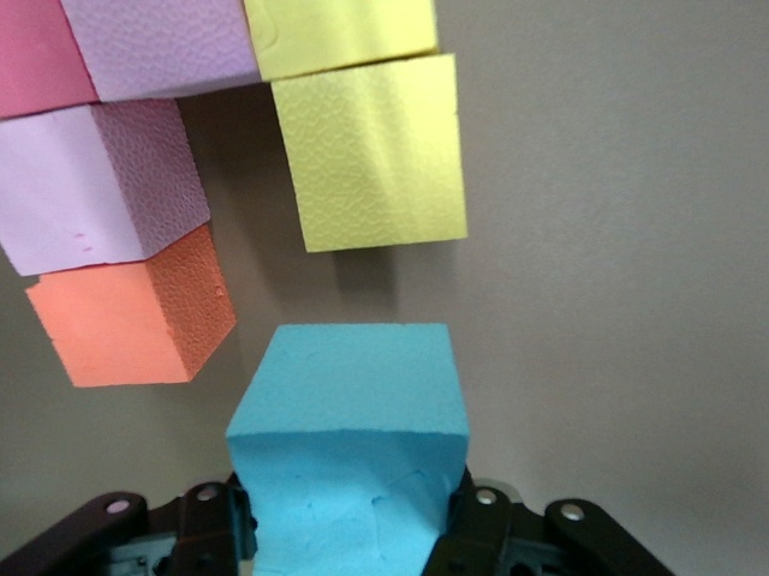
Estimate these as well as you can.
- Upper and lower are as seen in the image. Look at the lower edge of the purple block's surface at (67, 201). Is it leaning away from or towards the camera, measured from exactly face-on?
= Away from the camera.
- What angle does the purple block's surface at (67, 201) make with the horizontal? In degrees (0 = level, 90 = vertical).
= 4°.
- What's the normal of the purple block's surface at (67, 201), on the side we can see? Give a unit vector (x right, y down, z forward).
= [-0.06, 0.44, -0.89]
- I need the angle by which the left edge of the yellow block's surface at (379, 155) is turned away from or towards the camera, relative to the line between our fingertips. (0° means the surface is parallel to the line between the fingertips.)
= 7° away from the camera.
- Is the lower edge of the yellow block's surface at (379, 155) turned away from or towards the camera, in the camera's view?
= Away from the camera.
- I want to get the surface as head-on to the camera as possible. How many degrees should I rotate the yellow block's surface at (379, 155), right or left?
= Turn it 8° right.
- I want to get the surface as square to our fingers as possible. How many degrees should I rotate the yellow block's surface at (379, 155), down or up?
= Turn it 20° up.
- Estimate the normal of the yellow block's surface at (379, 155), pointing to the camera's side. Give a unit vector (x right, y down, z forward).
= [-0.13, 0.42, -0.90]
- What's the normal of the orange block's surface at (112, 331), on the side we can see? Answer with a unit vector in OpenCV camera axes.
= [-0.09, 0.42, -0.90]
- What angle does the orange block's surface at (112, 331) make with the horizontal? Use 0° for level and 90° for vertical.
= 2°.
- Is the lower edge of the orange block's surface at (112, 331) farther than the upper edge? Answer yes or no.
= Yes.
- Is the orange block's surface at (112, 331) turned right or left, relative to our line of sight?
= Left.
